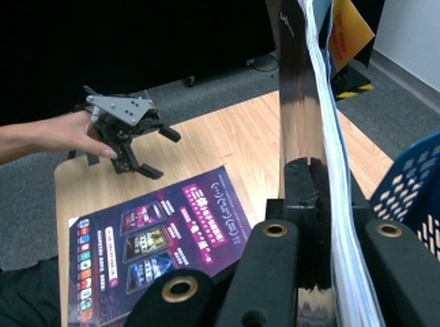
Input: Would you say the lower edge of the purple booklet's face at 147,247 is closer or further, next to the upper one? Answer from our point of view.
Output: Closer.
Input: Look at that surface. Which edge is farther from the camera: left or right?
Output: The left edge.
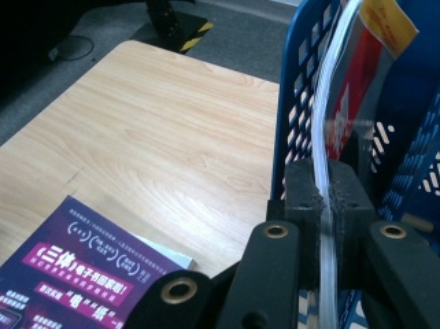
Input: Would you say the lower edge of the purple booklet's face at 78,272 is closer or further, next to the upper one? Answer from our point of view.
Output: Closer.
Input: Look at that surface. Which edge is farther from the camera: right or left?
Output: The left edge.
